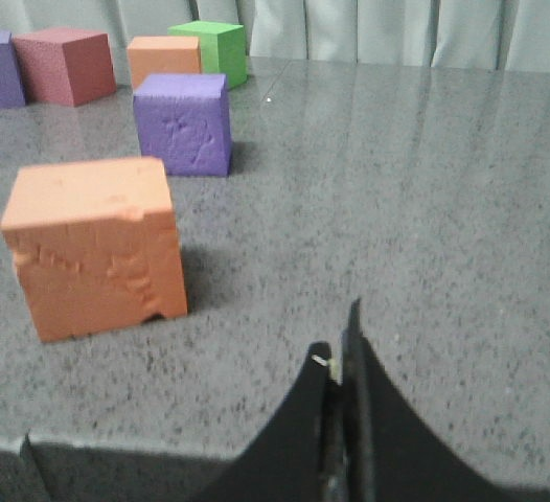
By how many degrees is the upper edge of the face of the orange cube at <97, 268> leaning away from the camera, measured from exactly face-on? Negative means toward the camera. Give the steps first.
Normal (right, down, forward): [0.26, 0.51, -0.82]
Result: -33
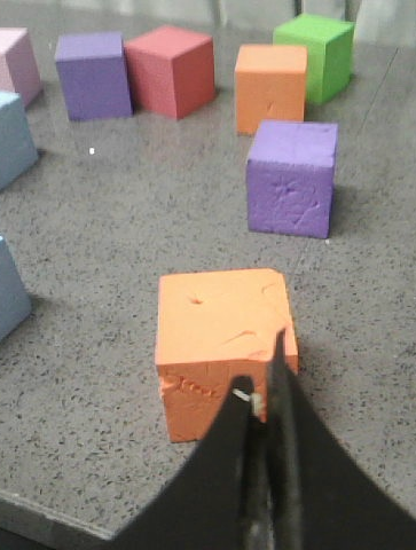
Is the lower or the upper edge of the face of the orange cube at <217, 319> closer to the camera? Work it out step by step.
Normal (right, down, forward): [-0.04, -0.75, -0.66]
Result: The lower edge
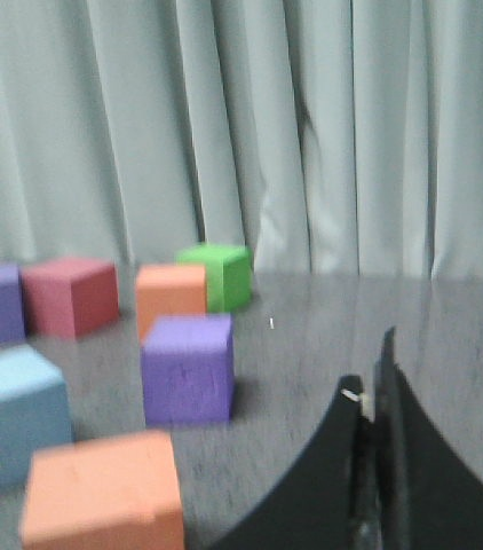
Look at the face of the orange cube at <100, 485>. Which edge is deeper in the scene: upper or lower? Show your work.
Normal (right, down, forward): [-0.01, -0.95, -0.32]
Result: The upper edge
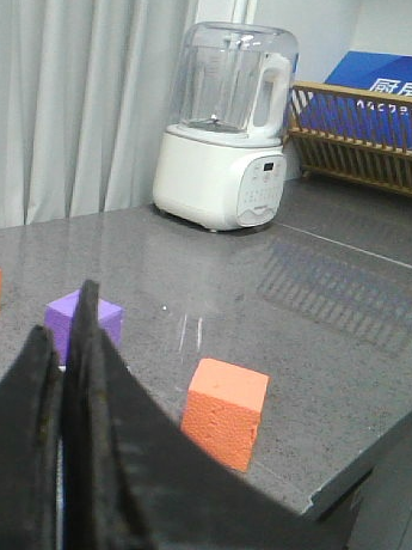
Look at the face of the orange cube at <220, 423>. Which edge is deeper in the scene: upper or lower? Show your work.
Normal (right, down, forward): [-0.21, 0.33, -0.92]
Result: The lower edge
